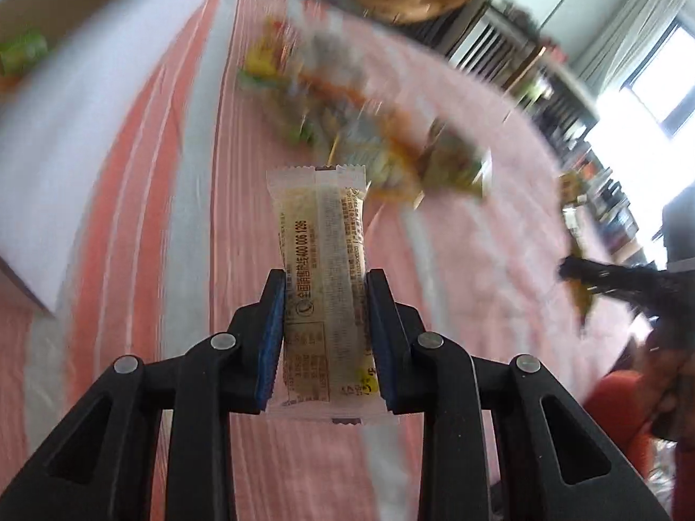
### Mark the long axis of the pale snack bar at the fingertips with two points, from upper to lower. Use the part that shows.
318,166 and 331,421

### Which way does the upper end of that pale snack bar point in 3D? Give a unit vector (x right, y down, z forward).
[-0.08, -0.94, 0.32]

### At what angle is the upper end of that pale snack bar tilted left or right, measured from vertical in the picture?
left by 3°

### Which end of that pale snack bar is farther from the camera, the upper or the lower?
upper

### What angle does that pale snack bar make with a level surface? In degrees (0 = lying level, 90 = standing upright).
7°

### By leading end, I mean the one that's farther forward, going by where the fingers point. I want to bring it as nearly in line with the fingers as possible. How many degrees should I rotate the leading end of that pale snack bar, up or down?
turn it down by 44°

